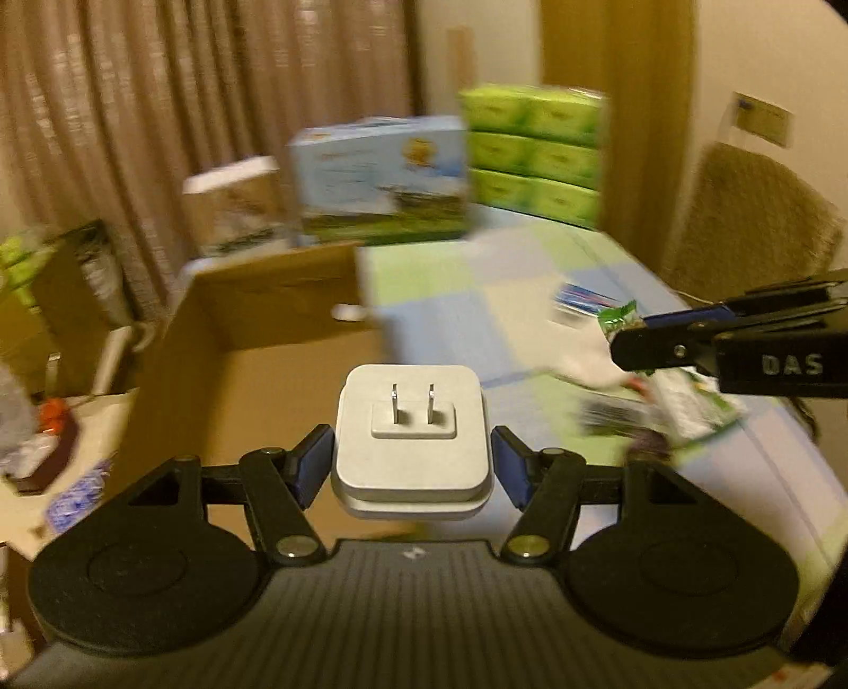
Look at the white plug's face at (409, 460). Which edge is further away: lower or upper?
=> Upper.
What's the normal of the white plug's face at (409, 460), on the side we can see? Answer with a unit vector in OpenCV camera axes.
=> x=0.02, y=-0.77, z=-0.64
